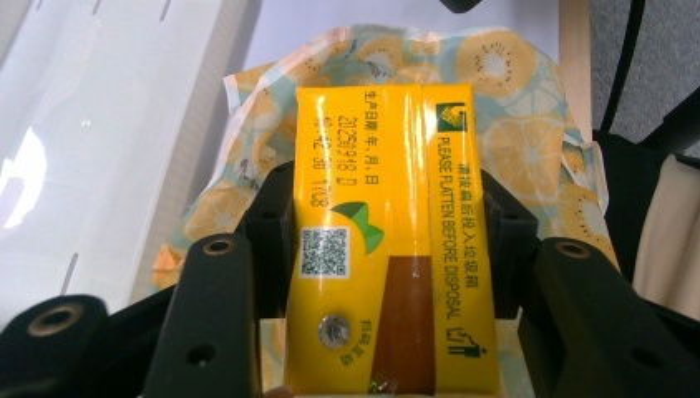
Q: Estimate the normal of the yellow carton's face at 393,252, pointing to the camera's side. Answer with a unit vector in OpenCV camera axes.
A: [-0.04, -0.28, -0.96]
